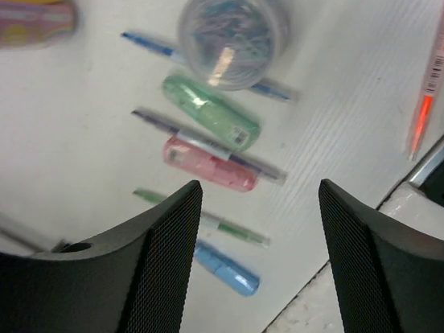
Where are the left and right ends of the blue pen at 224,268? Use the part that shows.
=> 193,246 and 256,291
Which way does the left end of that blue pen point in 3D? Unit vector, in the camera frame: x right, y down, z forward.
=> x=-0.80, y=-0.59, z=0.03
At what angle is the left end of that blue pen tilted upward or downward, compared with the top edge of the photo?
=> up by 35 deg
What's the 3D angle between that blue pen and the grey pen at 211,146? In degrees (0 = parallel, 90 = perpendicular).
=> 12 deg
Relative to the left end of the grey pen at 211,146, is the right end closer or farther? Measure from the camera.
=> closer
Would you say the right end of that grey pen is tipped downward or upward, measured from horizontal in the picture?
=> down
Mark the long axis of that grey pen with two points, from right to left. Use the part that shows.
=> 285,180 and 133,110
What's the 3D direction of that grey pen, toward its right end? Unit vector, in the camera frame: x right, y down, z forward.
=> x=0.90, y=0.43, z=-0.09
